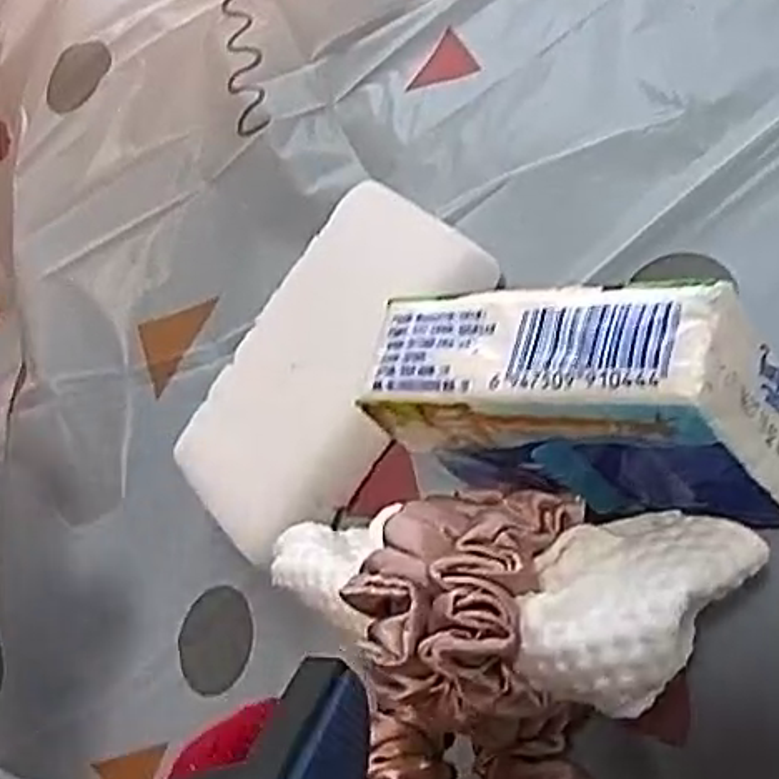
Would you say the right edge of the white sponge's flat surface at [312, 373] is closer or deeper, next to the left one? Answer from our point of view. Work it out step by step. Normal (right, down, forward): [-0.61, -0.38, -0.70]
Result: Closer.
